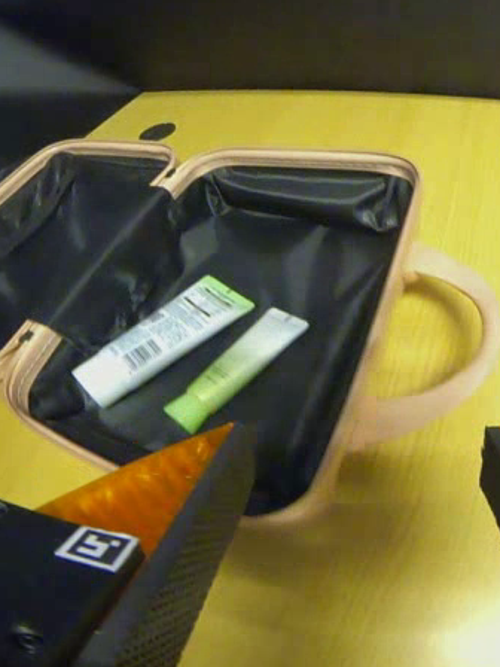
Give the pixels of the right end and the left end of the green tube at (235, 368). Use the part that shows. (295, 312) and (176, 423)
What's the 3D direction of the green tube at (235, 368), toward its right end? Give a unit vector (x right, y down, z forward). [0.67, -0.70, 0.26]
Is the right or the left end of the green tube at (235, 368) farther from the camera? The right end.
